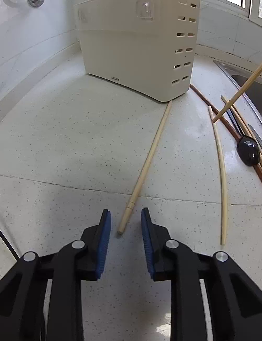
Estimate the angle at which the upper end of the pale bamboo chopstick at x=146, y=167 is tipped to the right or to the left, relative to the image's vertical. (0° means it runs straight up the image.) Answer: Right by 21°.
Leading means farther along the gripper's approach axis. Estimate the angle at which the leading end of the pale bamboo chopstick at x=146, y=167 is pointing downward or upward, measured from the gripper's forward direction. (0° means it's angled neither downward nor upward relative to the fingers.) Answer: Up by 44°.
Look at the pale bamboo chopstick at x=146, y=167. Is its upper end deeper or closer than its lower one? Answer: Deeper.
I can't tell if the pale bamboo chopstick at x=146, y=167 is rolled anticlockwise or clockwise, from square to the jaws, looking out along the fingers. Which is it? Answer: Clockwise.
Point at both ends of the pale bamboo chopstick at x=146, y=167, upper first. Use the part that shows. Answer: x=170, y=100 and x=119, y=233
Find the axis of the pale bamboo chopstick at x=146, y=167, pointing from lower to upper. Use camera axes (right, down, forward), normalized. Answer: (0.35, -0.78, 0.51)
